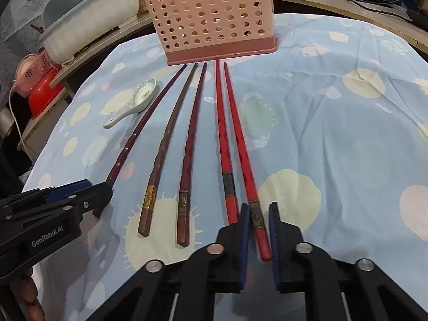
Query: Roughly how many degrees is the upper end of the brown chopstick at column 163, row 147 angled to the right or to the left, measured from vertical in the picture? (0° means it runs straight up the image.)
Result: to the right by 17 deg
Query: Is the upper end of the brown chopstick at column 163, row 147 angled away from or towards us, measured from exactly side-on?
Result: away from us
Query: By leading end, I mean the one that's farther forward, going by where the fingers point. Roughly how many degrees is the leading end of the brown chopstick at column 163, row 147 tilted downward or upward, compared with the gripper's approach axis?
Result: upward by 39 deg
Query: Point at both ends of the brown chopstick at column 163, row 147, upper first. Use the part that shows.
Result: column 197, row 62 and column 142, row 236
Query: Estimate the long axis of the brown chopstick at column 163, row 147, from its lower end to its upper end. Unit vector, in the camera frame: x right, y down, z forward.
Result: (0.09, -0.81, 0.58)
